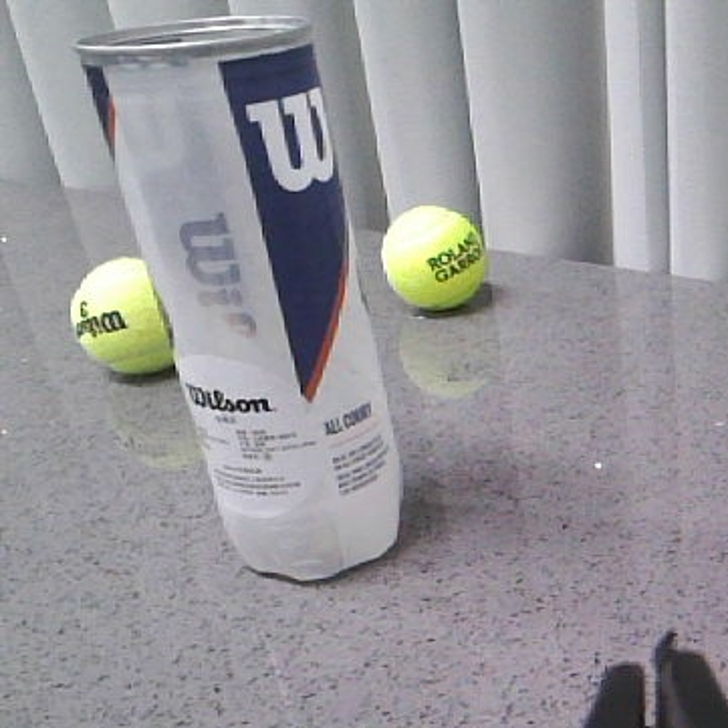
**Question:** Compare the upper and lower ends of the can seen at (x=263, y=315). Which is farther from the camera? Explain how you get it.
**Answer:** Ends: upper (x=191, y=19); lower (x=326, y=576)
Axis, lower to upper (right, down, forward): [-0.14, -0.86, -0.50]
Result: lower

